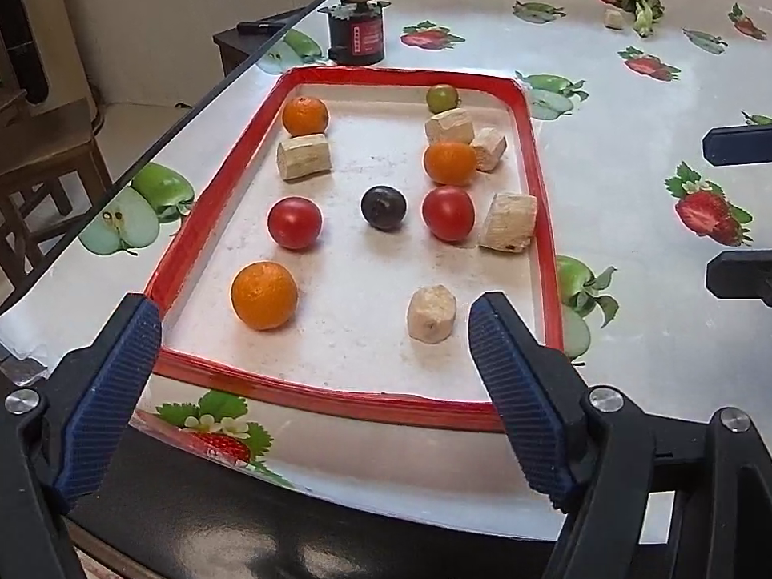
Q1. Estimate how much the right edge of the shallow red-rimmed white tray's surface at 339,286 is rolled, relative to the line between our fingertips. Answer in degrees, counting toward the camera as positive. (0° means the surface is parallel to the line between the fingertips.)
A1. 6

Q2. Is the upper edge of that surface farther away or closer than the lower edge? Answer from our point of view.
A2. farther away

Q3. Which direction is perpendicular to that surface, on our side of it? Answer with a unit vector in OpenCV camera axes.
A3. (0.02, -0.64, -0.77)

